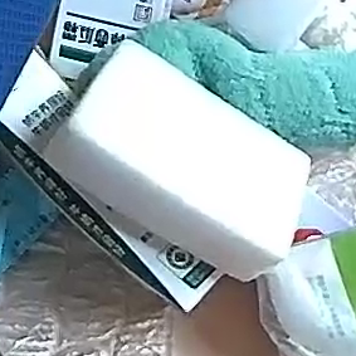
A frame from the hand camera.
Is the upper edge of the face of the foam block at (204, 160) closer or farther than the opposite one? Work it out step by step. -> Normal (right, down, forward): [0.47, -0.34, -0.81]
Result: Farther
